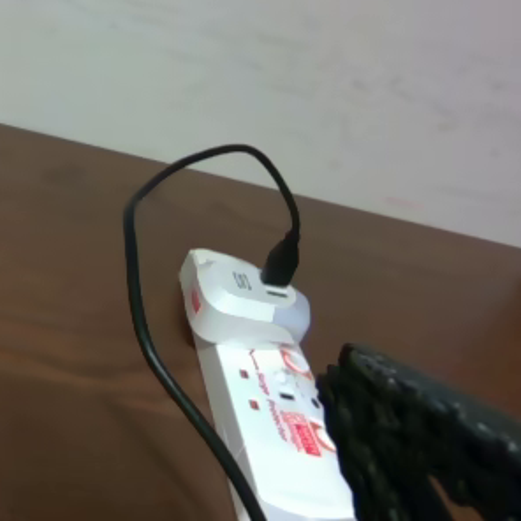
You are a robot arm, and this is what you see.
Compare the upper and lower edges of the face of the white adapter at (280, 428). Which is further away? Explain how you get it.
Normal (right, down, forward): [0.36, -0.81, -0.47]
Result: upper
